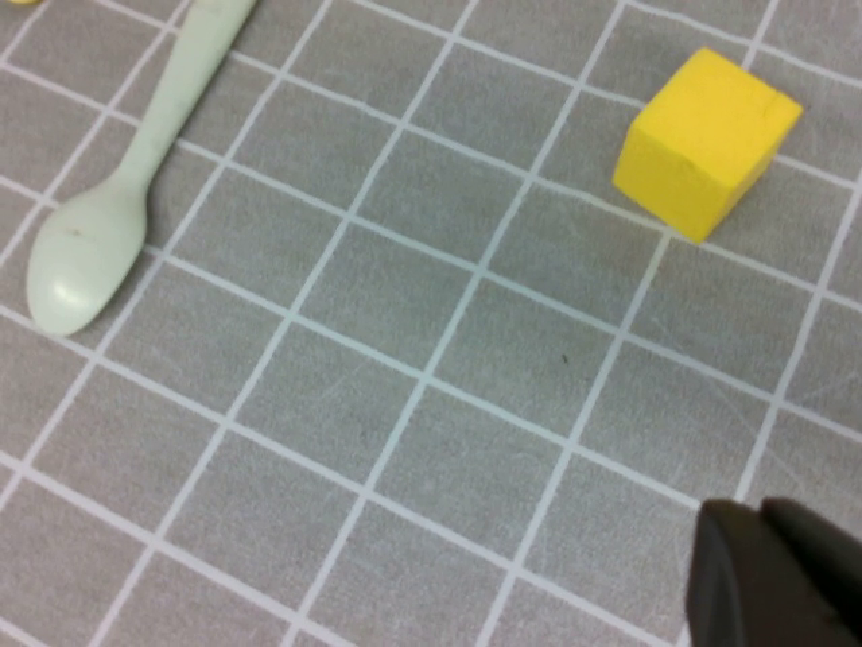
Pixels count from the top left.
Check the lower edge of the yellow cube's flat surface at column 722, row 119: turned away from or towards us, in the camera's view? Towards
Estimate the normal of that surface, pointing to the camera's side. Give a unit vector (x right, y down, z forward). [-0.05, -0.34, -0.94]
